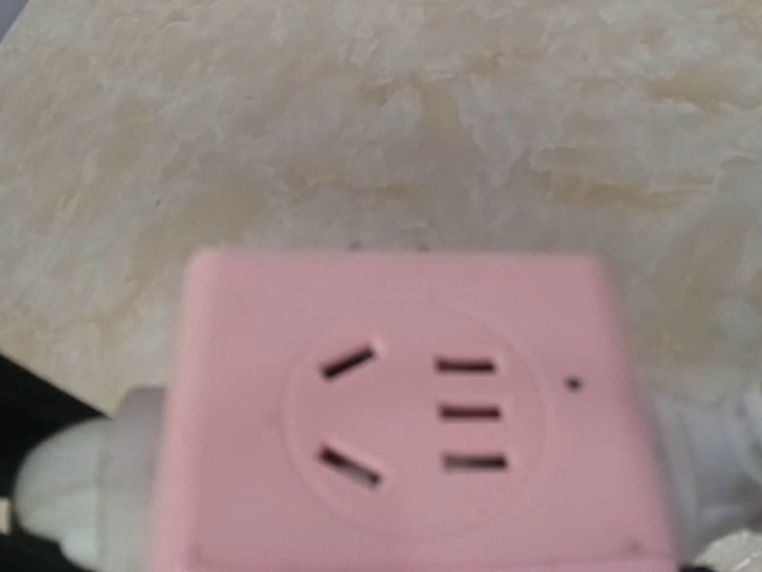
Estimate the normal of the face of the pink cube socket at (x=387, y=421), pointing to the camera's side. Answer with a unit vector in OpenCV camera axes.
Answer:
x=0.05, y=-0.57, z=-0.82
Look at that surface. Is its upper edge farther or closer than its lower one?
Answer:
Farther.
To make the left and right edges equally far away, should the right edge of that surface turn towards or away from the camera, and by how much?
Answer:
Turn it 4 deg towards the camera.
